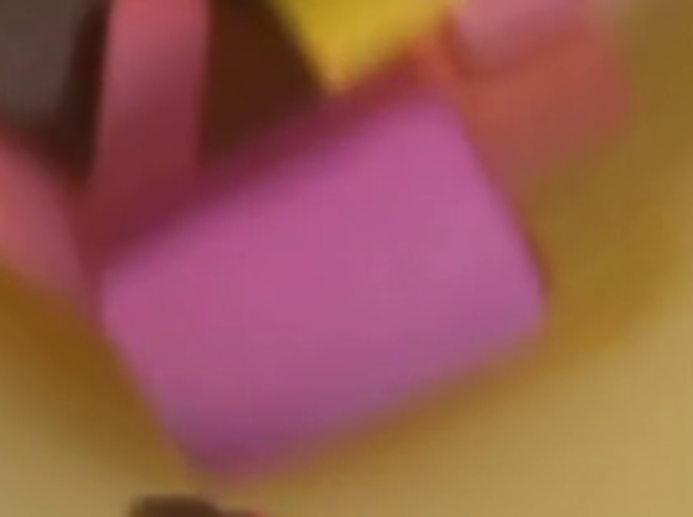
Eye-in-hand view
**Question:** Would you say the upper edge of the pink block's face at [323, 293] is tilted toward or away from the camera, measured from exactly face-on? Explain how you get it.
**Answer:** Normal (right, down, forward): [0.21, 0.31, -0.93]
Result: Toward.

